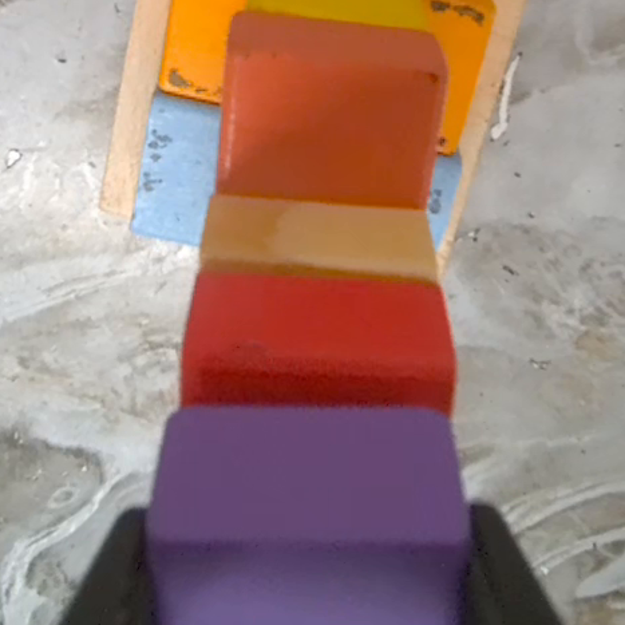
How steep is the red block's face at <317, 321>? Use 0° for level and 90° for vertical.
82°
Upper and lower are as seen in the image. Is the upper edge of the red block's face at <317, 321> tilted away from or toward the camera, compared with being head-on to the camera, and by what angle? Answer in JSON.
{"direction": "away", "degrees": 46}
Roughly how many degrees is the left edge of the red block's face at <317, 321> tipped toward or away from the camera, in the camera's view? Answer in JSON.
{"direction": "toward", "degrees": 6}
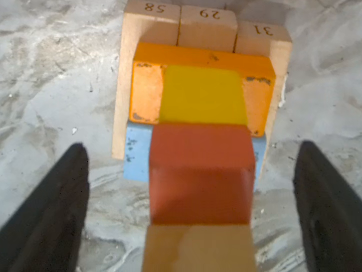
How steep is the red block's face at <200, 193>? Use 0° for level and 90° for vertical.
5°
